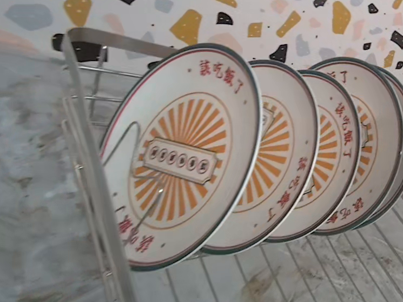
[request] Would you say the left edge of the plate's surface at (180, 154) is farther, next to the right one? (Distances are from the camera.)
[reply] yes
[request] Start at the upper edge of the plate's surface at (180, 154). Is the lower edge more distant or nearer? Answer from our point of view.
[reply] nearer
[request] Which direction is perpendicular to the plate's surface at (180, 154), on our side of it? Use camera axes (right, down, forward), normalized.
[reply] (-0.71, -0.28, -0.64)
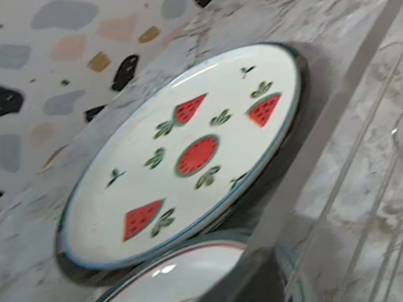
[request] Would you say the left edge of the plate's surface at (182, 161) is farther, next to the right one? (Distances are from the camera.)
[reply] yes
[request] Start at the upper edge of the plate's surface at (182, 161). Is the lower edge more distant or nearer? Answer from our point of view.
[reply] nearer
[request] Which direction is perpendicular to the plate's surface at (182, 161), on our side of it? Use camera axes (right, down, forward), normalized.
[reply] (-0.61, -0.59, -0.53)
